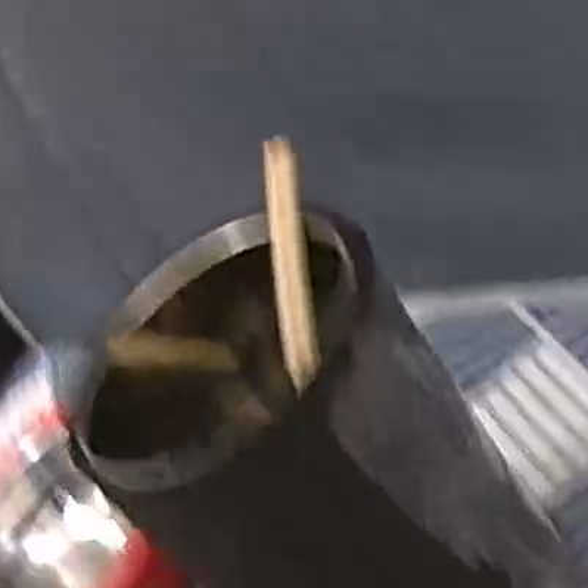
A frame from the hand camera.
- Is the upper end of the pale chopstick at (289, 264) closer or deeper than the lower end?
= Closer.
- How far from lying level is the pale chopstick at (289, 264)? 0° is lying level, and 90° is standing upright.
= 57 deg.
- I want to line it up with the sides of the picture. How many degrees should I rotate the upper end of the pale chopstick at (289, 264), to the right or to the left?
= Turn it 7 deg right.
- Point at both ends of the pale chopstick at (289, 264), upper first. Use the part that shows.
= (277, 137) and (307, 390)
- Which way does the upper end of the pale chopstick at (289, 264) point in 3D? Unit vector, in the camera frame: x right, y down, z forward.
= x=-0.14, y=-0.97, z=-0.18
